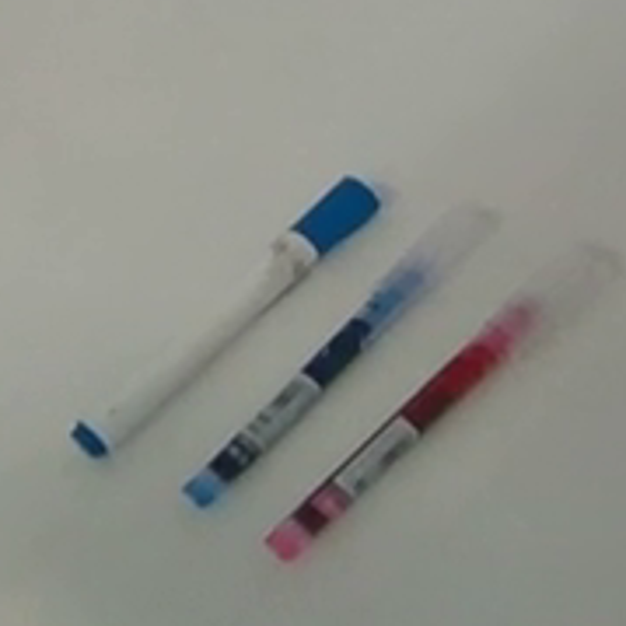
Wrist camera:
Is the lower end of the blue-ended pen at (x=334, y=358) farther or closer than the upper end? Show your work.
Ends: lower (x=194, y=502); upper (x=482, y=206)
Axis, upper to lower (right, down, forward): (-0.61, 0.68, -0.41)
Result: Closer.
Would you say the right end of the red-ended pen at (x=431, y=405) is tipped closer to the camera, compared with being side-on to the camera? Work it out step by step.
Ends: right (x=603, y=247); left (x=271, y=551)
Axis, left to right (right, down, forward): (0.66, -0.65, 0.38)
Result: No.
